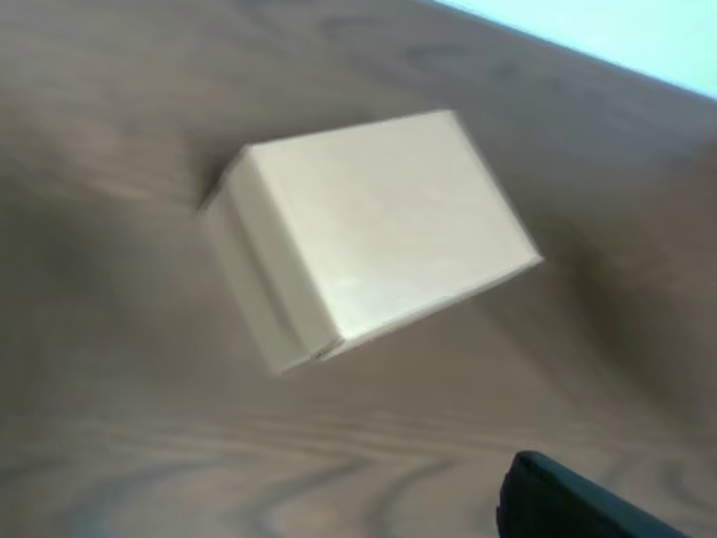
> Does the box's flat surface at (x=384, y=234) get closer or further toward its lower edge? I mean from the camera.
closer
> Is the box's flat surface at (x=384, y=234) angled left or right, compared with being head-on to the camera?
right
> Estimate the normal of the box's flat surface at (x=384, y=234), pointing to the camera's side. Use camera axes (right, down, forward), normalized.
x=0.53, y=-0.40, z=-0.75
